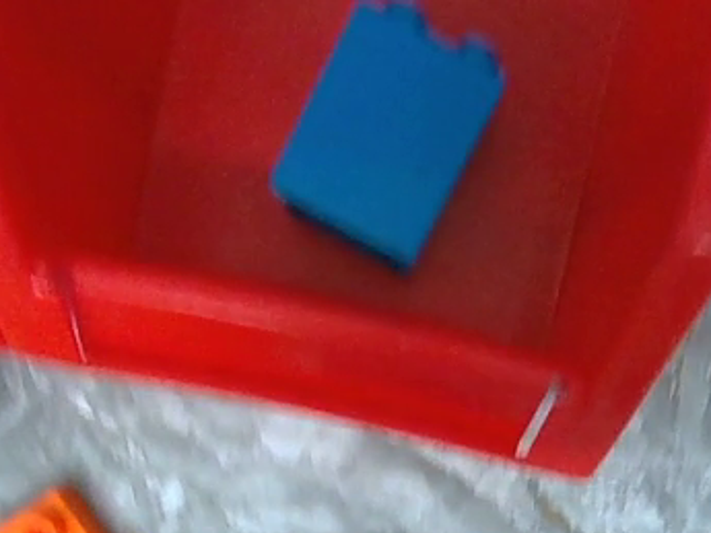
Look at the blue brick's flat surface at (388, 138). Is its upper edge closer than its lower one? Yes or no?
No
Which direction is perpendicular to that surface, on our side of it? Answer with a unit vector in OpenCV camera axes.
(-0.05, -0.12, -0.99)
